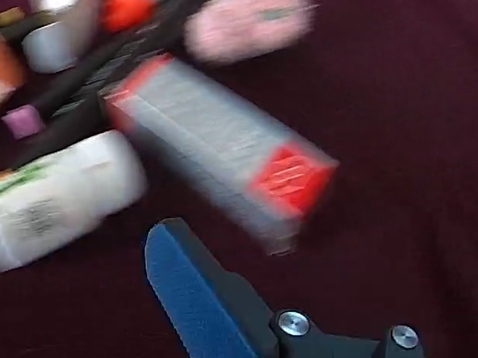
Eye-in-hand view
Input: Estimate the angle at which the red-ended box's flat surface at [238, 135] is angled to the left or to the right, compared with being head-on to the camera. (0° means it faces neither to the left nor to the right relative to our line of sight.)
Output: right by 5°
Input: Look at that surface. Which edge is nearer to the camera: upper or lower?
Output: lower
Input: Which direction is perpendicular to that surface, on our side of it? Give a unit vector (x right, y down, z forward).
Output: (0.09, -0.48, -0.87)
